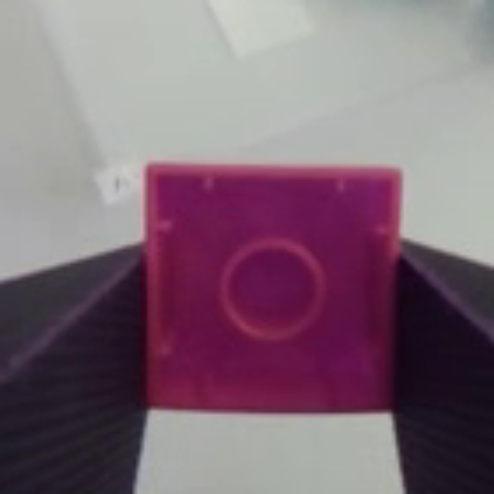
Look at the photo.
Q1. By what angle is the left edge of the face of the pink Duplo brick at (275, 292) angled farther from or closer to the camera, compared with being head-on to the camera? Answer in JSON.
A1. {"direction": "none", "degrees": 0}

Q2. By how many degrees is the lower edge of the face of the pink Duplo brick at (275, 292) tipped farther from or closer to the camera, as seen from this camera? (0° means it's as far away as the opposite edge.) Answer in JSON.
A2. {"direction": "farther", "degrees": 10}

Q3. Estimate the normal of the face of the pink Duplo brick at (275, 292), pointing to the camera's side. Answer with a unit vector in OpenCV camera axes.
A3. [-0.03, 0.12, -0.99]

